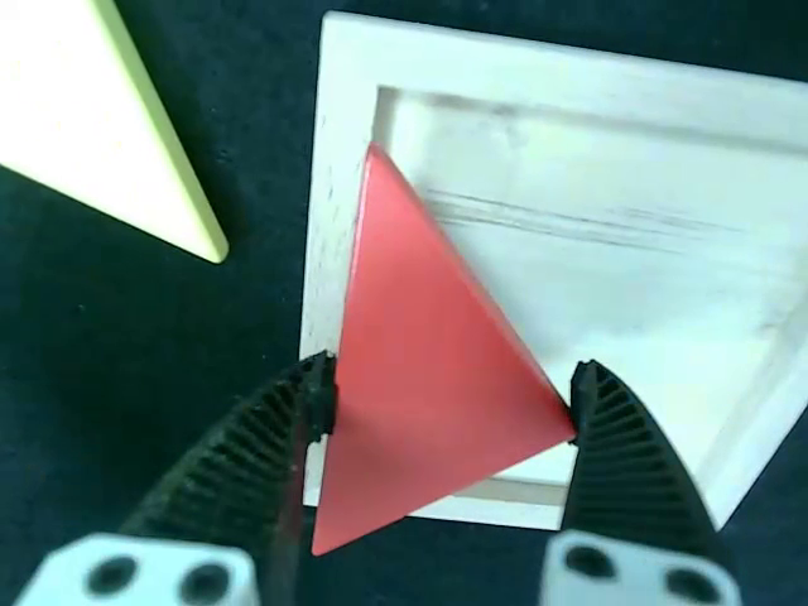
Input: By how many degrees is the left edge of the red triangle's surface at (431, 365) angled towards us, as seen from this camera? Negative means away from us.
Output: -3
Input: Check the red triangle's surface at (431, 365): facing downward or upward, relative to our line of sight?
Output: down
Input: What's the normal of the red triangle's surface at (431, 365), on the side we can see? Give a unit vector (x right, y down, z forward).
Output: [-0.09, 0.40, -0.91]
